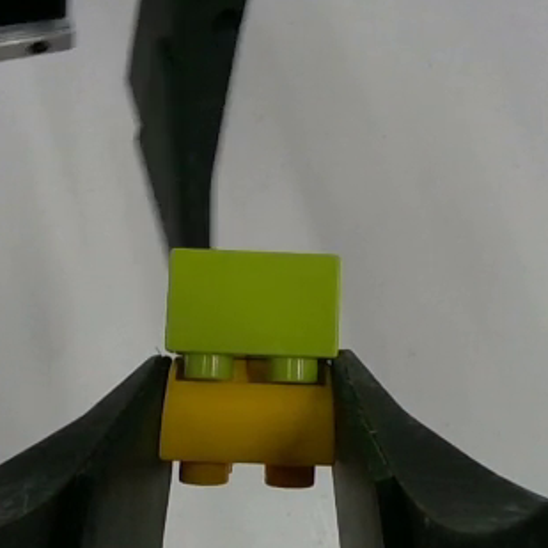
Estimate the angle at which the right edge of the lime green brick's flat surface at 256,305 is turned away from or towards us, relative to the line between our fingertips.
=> 1° away.
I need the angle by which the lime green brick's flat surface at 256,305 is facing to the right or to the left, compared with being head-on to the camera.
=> 1° left.
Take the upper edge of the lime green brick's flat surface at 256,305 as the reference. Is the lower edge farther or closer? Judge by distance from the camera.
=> Closer.
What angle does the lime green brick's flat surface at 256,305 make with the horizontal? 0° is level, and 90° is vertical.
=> 11°.
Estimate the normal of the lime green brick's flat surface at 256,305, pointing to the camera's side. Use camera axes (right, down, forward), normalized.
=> (0.01, -0.20, -0.98)
